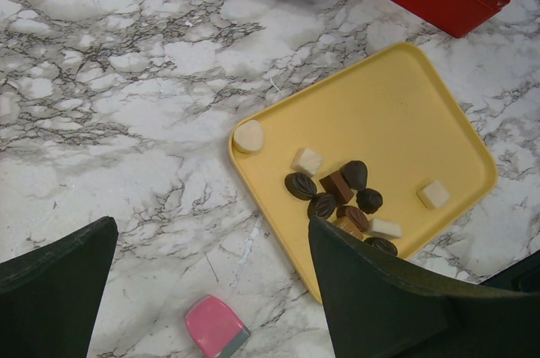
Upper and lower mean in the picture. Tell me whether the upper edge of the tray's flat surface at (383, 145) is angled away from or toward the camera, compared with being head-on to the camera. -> away
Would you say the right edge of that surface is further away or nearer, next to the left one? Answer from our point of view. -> further away
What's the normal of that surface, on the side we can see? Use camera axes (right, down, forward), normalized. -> x=0.35, y=-0.21, z=-0.91
